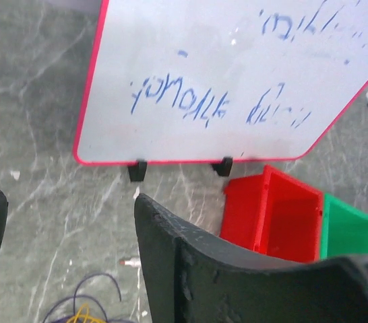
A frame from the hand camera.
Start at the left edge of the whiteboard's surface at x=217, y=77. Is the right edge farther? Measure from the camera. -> yes
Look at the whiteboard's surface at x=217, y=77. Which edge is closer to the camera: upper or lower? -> upper
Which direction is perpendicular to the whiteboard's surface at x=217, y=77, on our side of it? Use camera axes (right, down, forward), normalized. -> [0.46, 0.64, -0.61]
